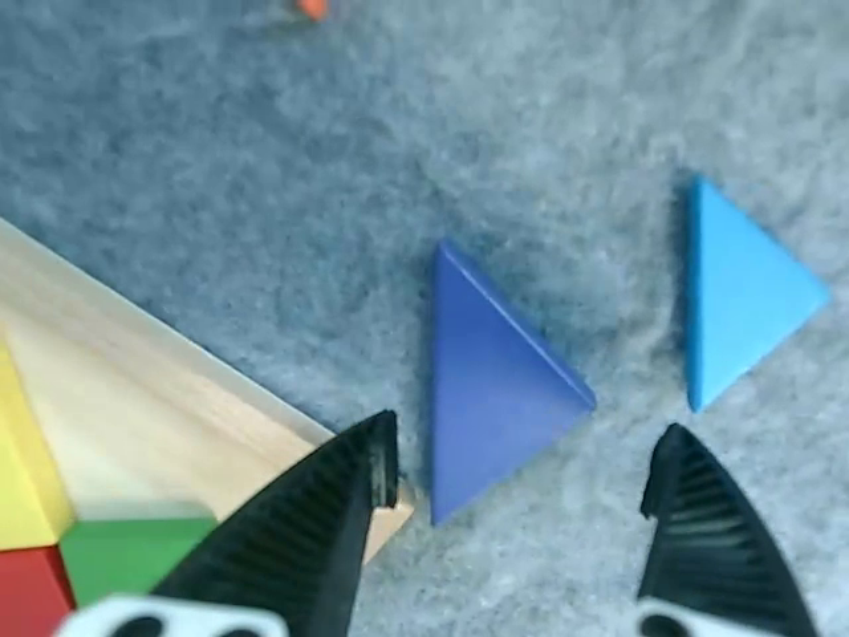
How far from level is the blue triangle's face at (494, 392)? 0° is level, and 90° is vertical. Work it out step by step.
Normal (right, down, forward): (-0.08, 0.30, -0.95)
Up: (-0.05, 0.32, -0.95)
Result: 2°
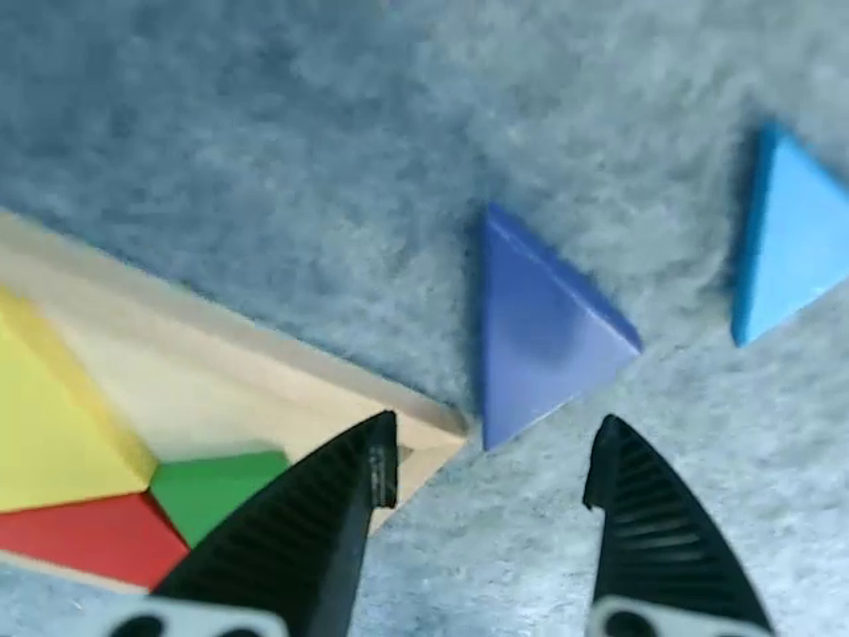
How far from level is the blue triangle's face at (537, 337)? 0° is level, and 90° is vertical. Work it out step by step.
Normal (right, down, forward): (0.01, 0.62, -0.78)
Up: (-0.01, 0.62, -0.78)
Result: 1°
